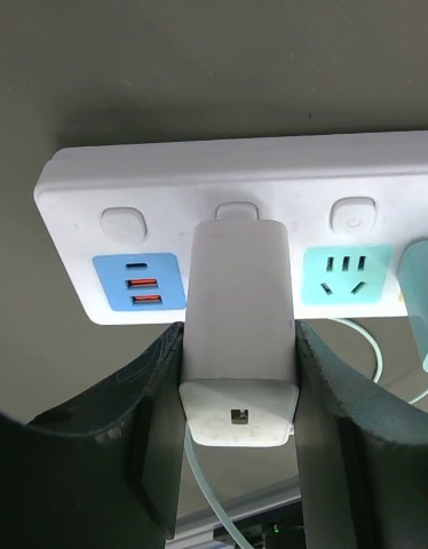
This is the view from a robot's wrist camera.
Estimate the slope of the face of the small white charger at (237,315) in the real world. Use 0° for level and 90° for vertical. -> 82°
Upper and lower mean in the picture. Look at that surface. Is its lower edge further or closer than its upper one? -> closer
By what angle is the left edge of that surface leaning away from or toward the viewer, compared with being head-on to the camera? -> away from the viewer by 2°
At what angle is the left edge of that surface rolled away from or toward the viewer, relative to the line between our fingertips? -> 0°
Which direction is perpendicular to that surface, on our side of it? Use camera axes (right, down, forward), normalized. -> [-0.07, -0.60, -0.80]
